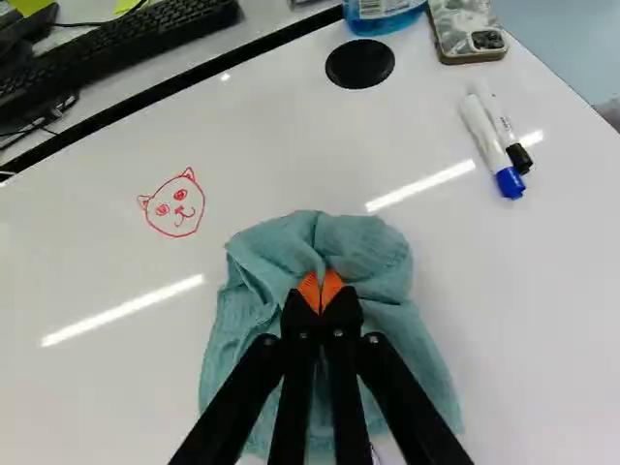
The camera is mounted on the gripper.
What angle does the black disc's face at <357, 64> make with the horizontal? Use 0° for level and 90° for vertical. 1°
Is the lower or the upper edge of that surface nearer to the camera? lower
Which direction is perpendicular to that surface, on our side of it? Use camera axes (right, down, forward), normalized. [-0.17, -0.32, -0.93]
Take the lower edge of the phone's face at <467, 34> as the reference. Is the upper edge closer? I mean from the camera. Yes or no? no
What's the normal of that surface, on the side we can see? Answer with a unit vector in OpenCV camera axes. [-0.17, -0.33, -0.93]
